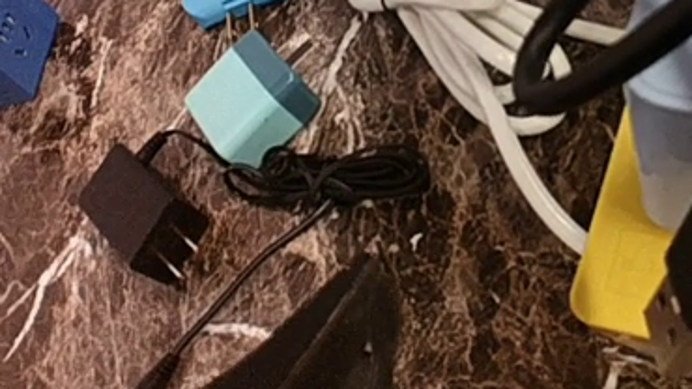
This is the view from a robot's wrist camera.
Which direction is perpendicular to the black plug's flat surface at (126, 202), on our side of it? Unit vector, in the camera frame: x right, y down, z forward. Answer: (-0.44, -0.32, -0.84)
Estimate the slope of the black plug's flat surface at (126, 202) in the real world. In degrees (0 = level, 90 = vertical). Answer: 1°
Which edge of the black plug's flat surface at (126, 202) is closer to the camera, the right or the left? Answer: Right
